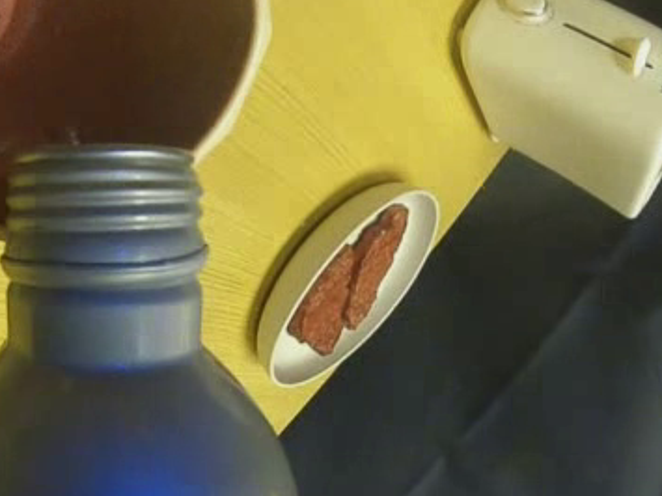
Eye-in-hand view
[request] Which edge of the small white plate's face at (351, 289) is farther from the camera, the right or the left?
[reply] right
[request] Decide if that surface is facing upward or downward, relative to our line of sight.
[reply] down
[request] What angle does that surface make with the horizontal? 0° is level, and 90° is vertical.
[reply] 2°
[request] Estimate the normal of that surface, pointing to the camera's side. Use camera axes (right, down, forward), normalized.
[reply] (0.75, 0.48, -0.46)
